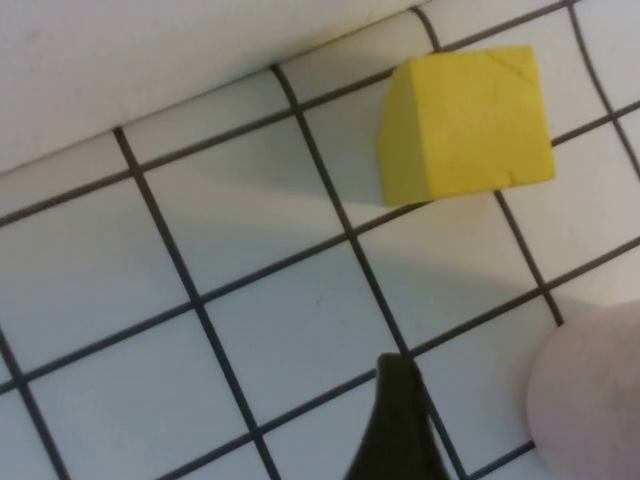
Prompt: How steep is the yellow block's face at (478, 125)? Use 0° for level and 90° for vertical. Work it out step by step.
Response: Normal (right, down, forward): x=0.12, y=-0.15, z=-0.98
Up: x=0.18, y=-0.14, z=-0.97
Result: 3°

